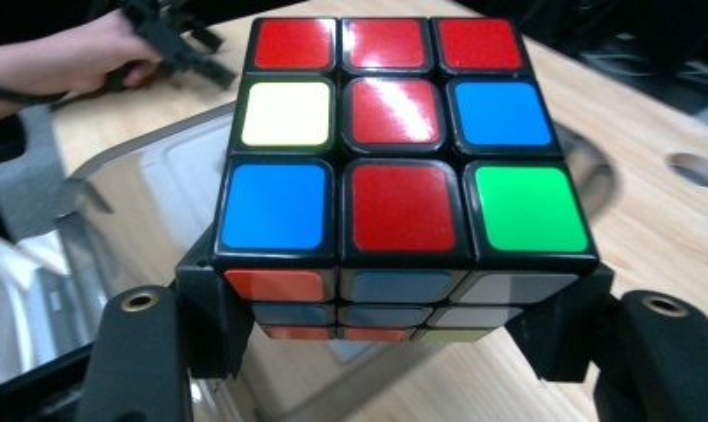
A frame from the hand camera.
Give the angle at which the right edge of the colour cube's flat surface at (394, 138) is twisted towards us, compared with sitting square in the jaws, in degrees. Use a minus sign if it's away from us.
2
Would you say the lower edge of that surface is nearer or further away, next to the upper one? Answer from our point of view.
Nearer.
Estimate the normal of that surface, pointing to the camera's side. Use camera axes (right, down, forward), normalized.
[0.02, -0.43, -0.90]
